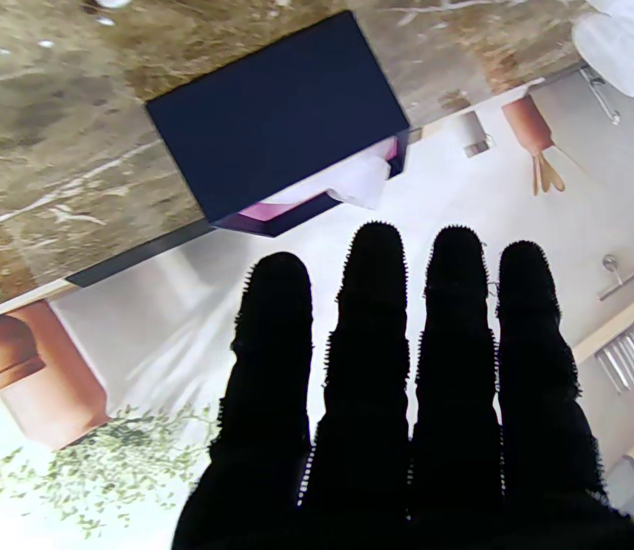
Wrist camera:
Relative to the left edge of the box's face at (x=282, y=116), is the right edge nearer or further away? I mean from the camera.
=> nearer
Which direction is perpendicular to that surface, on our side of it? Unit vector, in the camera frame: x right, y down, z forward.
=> x=-0.21, y=-0.02, z=-0.98
